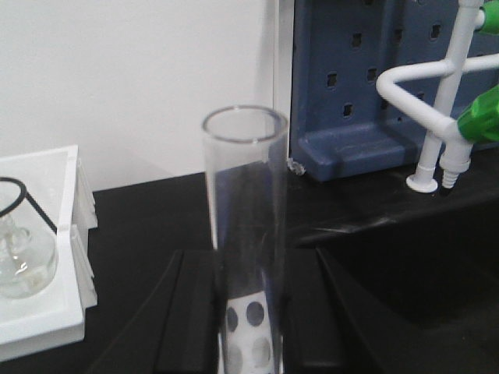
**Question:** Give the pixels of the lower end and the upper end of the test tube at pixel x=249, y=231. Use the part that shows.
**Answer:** x=248, y=373 and x=249, y=105

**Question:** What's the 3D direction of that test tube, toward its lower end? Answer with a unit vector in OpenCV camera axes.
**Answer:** x=0.00, y=0.94, z=0.33

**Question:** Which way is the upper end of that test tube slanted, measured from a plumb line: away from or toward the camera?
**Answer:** Away.

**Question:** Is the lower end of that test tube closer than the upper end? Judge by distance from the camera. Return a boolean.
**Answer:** False

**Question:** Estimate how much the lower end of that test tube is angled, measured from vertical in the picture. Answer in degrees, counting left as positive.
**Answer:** 0

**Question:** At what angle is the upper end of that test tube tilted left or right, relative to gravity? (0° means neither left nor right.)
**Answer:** 2 degrees right.

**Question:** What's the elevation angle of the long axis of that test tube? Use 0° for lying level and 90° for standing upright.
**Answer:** 74 degrees.

